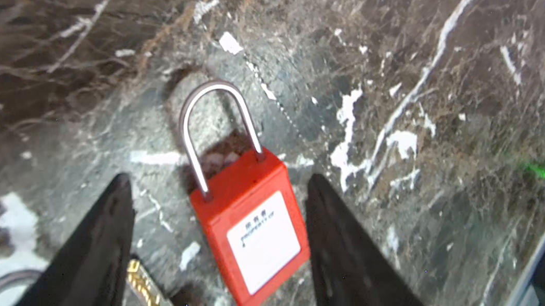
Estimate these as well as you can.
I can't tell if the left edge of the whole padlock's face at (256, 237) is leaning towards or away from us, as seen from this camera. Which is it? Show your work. Normal (right, down, forward): (0.55, 0.38, -0.75)
Result: Towards
